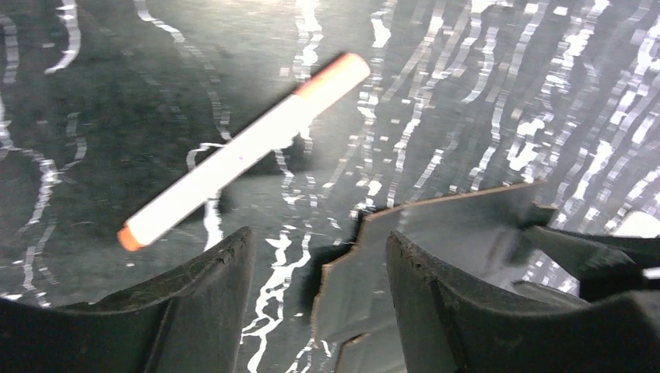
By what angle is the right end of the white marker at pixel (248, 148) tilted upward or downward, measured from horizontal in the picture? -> 38 deg up
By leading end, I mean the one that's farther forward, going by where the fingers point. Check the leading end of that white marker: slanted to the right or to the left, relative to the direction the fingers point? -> right
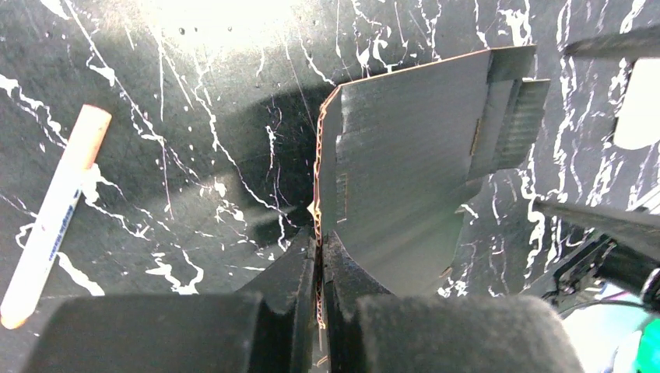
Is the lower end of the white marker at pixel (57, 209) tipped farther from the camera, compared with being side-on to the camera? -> yes
